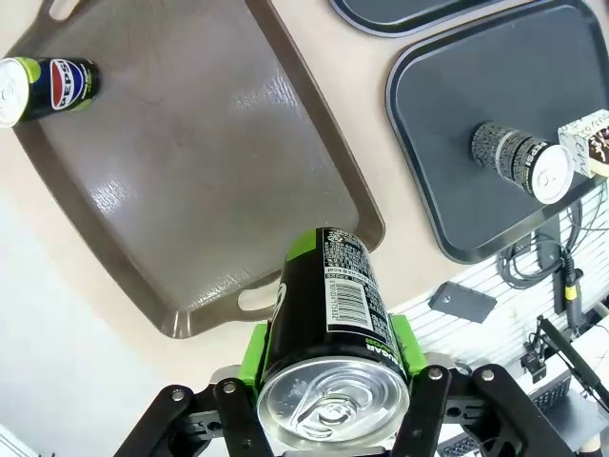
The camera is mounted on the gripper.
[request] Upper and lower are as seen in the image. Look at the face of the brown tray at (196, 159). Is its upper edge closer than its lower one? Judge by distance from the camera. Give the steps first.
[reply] Normal (right, down, forward): (0.08, 0.43, -0.90)
Result: yes
